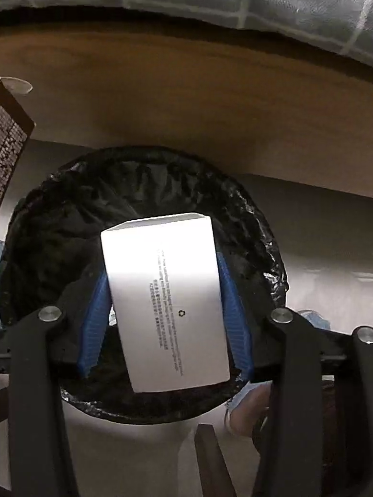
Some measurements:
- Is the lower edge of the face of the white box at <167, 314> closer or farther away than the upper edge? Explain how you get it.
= Normal (right, down, forward): [0.04, 0.10, -0.99]
Result: farther away
